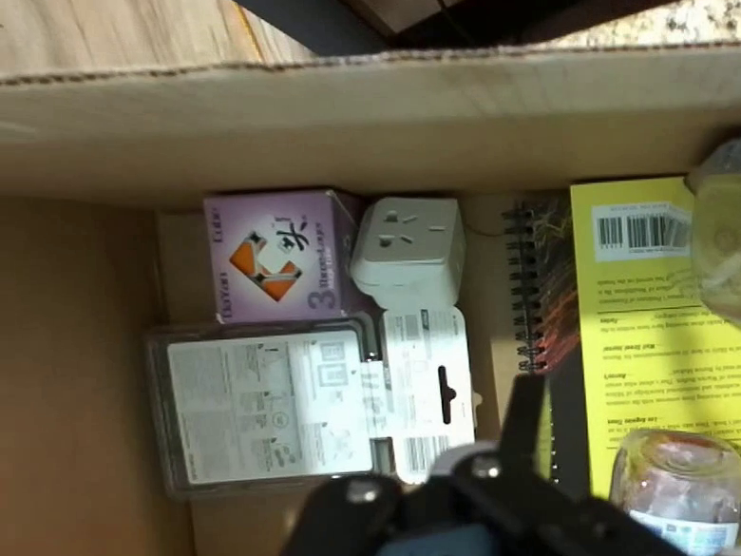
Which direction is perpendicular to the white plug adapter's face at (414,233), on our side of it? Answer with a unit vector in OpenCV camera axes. [-0.22, -0.62, -0.76]
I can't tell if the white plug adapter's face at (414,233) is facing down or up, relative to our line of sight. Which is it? Up
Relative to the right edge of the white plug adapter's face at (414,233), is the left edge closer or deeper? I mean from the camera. Deeper
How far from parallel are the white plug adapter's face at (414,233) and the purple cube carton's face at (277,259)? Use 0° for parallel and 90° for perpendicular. 41°
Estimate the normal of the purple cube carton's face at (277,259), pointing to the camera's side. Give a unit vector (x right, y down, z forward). [-0.29, 0.06, -0.95]
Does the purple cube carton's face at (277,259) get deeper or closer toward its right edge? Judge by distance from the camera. Closer
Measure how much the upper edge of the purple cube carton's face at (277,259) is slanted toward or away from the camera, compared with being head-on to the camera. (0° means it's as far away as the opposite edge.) Toward by 3°
